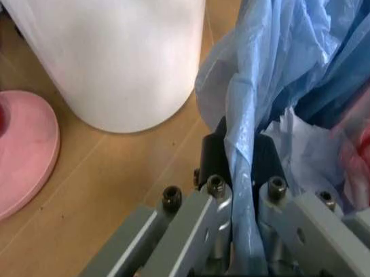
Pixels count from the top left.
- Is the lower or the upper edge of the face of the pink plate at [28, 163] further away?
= upper
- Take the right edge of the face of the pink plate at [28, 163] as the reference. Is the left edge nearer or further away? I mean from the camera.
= further away
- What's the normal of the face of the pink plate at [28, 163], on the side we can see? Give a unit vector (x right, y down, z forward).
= (-0.13, -0.45, -0.88)
